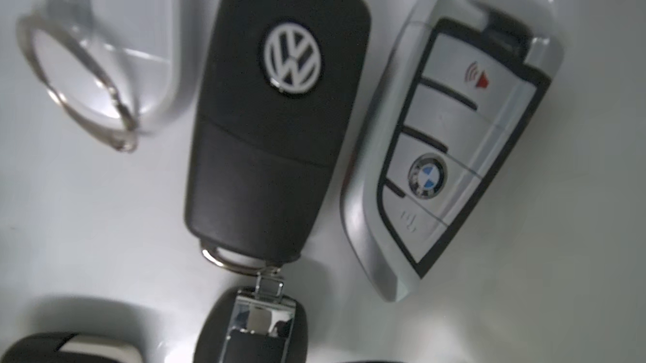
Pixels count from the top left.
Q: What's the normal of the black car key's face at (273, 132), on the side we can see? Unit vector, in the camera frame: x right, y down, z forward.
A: (0.16, 0.00, -0.99)
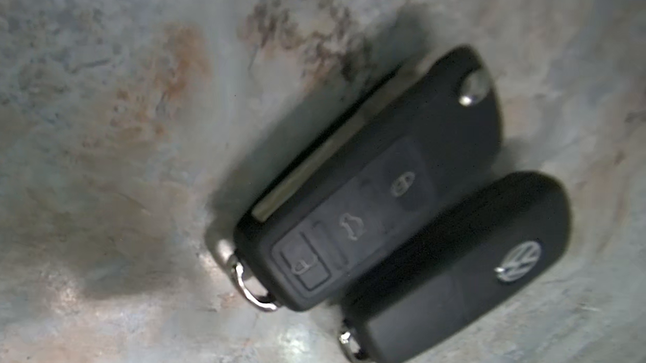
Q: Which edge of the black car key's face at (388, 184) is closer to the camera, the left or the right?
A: left
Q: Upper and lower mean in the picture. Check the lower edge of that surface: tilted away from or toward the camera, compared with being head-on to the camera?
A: away
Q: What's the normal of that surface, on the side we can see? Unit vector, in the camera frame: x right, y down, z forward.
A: (0.53, 0.25, -0.81)
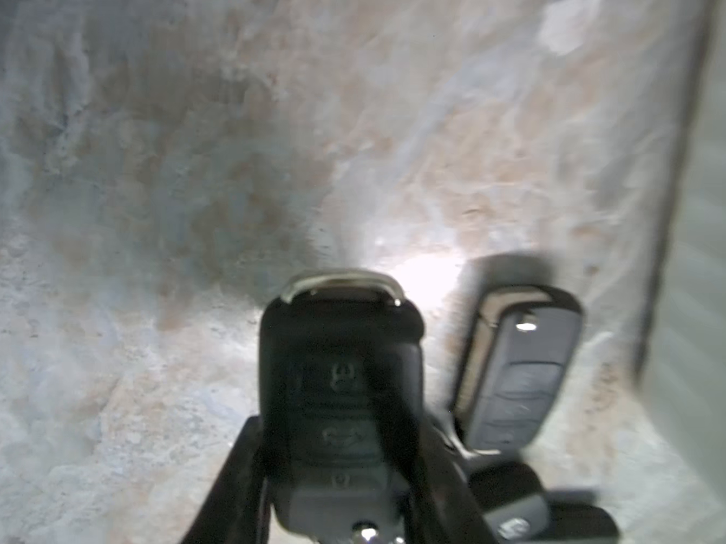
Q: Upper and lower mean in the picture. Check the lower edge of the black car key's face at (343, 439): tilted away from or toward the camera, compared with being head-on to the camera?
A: away
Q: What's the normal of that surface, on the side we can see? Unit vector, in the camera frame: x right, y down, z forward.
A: (0.02, 0.31, -0.95)
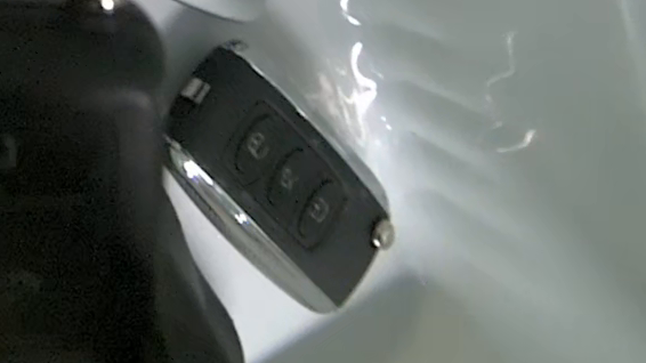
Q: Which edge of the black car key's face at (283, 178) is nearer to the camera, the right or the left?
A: left
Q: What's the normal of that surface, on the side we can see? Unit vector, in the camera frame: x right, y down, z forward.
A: (0.60, 0.39, -0.70)
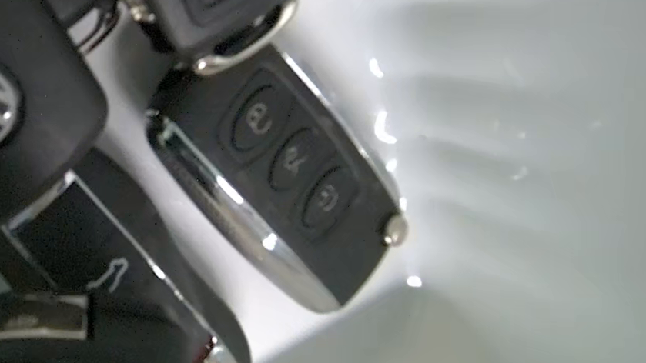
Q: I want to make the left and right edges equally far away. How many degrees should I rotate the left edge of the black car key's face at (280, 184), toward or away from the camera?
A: turn it 27° away from the camera
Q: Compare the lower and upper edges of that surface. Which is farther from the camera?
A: lower
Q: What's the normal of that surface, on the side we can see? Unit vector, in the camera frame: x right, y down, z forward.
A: (0.49, 0.35, -0.80)
